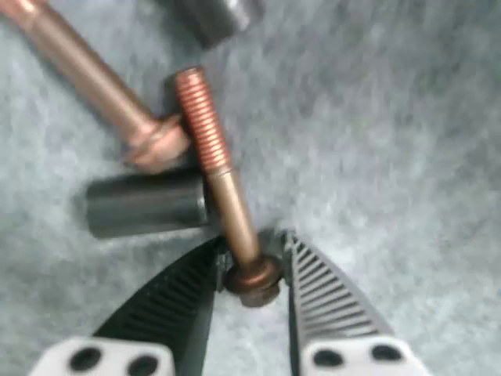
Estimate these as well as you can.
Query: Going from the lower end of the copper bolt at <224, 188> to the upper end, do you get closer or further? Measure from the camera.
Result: closer
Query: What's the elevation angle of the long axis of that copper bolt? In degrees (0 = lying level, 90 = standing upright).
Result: 6°
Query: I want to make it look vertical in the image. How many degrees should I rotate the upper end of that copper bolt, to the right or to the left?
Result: turn it 18° right
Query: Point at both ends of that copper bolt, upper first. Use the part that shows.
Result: <186, 69> and <262, 305>
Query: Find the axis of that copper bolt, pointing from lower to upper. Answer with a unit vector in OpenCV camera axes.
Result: (-0.26, -0.89, -0.39)
